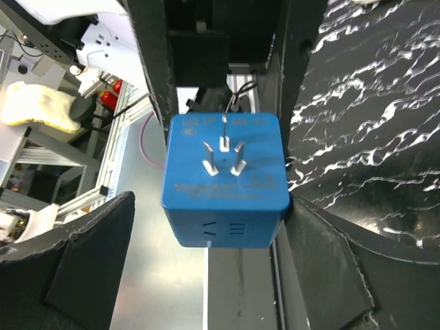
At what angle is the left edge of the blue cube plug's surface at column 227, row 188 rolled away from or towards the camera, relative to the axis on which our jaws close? away by 2 degrees
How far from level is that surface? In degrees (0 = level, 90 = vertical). 35 degrees
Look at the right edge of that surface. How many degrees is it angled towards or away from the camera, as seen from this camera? 0 degrees
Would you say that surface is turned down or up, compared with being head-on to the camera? up
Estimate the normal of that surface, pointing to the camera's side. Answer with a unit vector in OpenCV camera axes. x=-0.02, y=-0.55, z=-0.83
